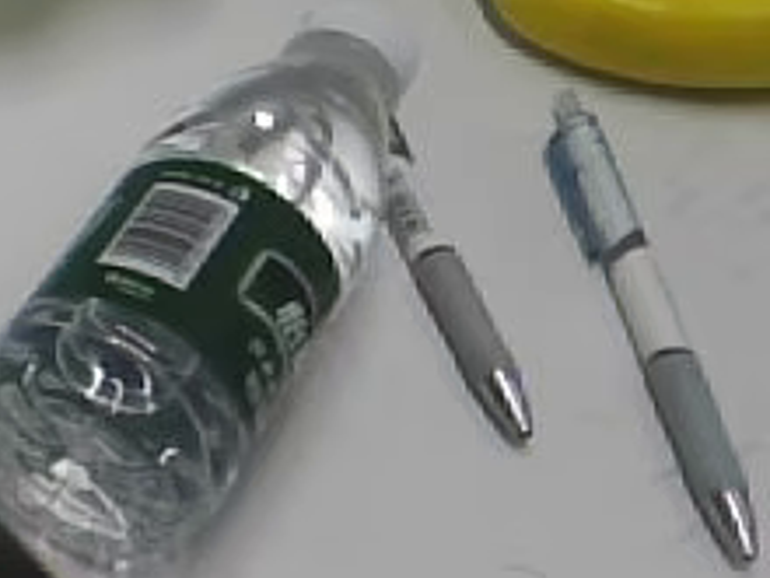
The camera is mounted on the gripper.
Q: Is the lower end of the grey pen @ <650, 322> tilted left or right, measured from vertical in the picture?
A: Right
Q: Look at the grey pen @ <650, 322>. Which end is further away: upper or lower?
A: Upper
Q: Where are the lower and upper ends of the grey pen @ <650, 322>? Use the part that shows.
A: <752, 564> and <554, 96>
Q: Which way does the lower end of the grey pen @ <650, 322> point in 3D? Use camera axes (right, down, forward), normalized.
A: x=0.21, y=0.79, z=-0.58
